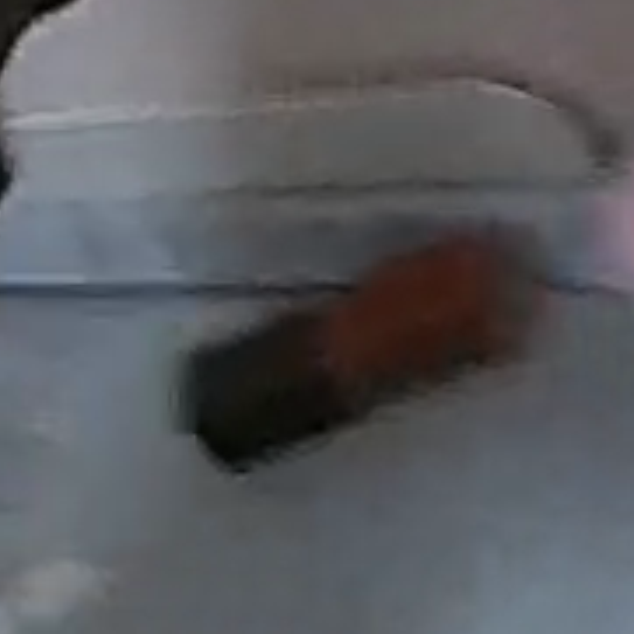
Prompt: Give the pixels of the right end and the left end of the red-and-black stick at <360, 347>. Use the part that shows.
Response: <535, 266> and <186, 427>

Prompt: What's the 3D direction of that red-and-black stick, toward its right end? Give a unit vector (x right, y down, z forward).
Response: (0.86, -0.39, -0.34)

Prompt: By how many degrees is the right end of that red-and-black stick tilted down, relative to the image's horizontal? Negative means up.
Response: -25

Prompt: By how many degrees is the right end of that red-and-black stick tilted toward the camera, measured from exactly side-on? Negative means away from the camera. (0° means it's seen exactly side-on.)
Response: 19

